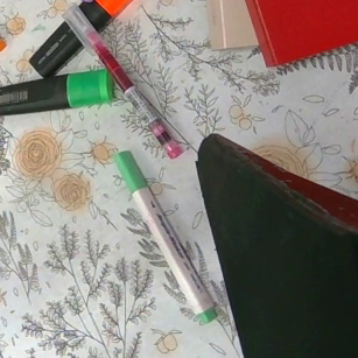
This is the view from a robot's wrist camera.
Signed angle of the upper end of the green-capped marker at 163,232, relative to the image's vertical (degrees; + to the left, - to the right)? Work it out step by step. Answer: Ends: upper 119,152; lower 212,321
Result: 29
